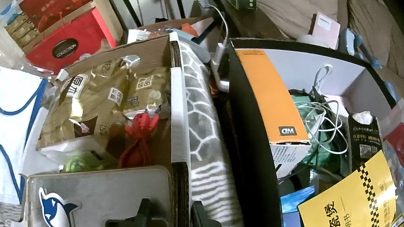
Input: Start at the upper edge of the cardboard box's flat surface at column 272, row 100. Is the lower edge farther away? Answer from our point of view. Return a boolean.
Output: false
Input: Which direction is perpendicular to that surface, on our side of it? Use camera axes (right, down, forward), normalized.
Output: x=-0.06, y=-0.67, z=-0.74
